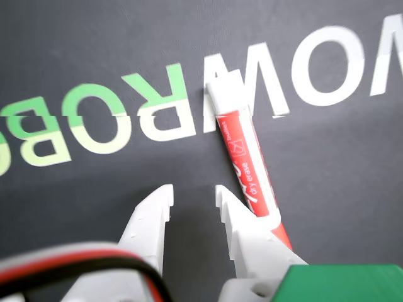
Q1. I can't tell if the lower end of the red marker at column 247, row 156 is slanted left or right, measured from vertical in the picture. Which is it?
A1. Right.

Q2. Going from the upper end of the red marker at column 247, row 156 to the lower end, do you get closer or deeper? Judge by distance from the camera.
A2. Deeper.

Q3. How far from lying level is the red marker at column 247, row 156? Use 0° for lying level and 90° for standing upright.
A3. 1°.

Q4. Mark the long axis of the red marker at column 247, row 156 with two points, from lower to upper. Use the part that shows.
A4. column 280, row 250 and column 219, row 76

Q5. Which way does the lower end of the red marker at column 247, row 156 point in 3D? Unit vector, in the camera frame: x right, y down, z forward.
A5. [0.36, 0.92, 0.17]

